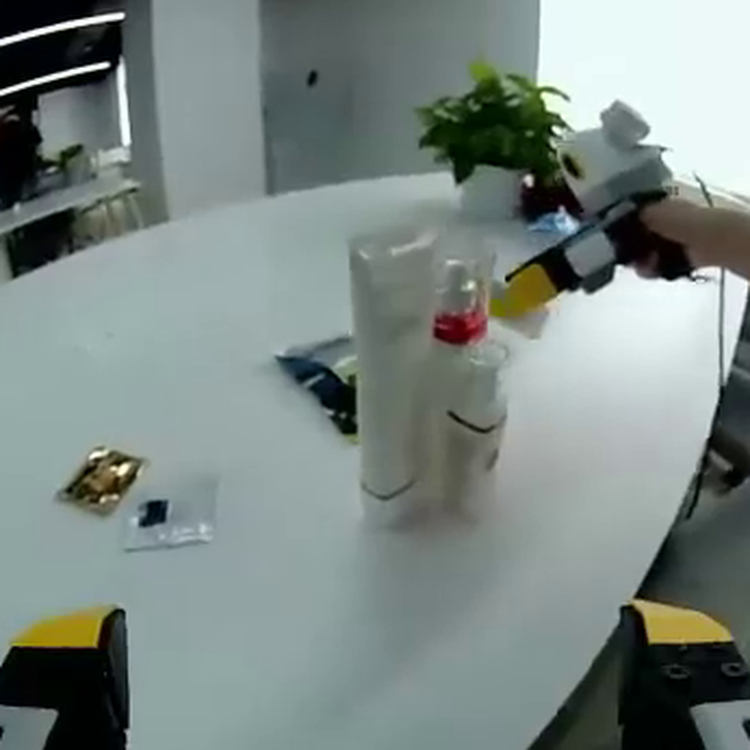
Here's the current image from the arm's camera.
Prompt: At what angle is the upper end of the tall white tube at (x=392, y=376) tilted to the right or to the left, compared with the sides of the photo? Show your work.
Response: Ends: upper (x=392, y=230); lower (x=389, y=523)
Result: 1 degree right.

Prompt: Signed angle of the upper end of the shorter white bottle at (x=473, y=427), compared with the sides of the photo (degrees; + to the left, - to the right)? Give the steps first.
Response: Ends: upper (x=481, y=340); lower (x=462, y=513)
Result: -6

